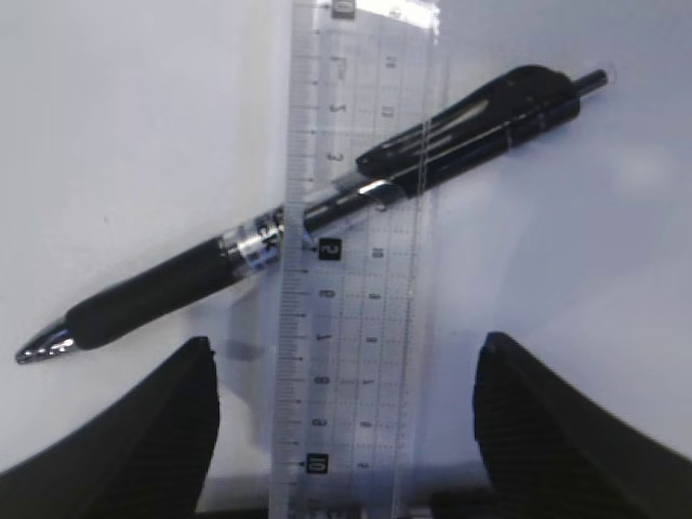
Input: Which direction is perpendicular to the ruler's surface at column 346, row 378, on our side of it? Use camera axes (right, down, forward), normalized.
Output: [0.09, 0.14, -0.99]
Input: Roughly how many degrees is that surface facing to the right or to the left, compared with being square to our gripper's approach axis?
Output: Right by 4 degrees.
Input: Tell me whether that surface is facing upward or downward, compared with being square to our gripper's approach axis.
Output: Up.
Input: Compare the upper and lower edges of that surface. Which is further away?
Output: Lower.
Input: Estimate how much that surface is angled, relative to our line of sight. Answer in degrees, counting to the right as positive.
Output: 6
